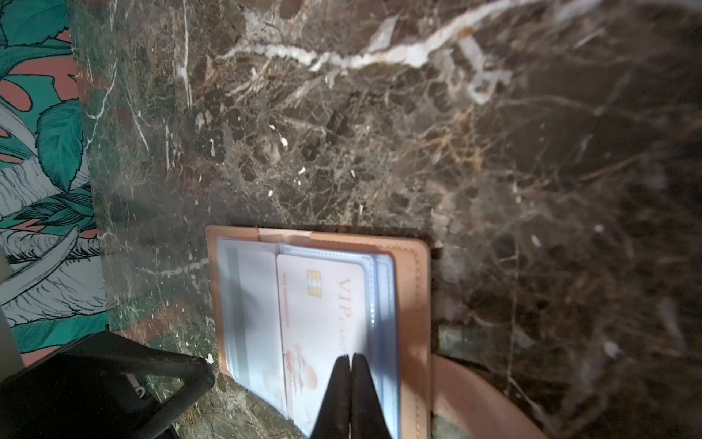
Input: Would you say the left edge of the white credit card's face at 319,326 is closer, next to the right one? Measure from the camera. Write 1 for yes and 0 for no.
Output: 0
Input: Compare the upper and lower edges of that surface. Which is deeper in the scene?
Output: lower
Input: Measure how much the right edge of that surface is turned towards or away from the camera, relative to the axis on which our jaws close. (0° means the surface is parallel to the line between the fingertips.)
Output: 36 degrees towards
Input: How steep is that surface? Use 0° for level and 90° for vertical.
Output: 2 degrees
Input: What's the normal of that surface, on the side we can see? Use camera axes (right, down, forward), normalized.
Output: [-0.57, 0.07, -0.82]
